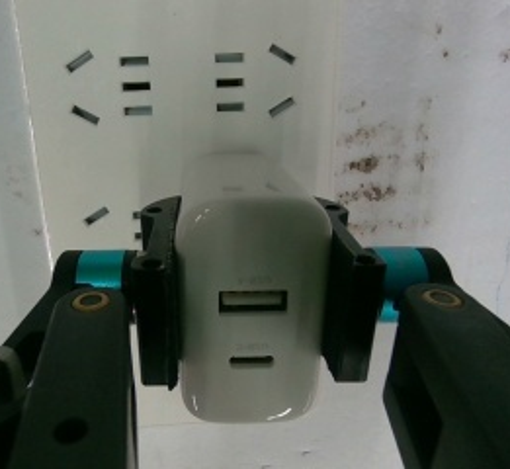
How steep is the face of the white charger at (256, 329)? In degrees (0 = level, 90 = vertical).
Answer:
2 degrees
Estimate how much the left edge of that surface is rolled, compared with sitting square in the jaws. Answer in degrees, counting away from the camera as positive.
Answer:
-1
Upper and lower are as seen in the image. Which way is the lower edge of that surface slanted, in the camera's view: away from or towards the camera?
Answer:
away
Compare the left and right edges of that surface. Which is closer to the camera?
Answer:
left
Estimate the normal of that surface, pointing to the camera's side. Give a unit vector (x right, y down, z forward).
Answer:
x=0.15, y=0.30, z=-0.94
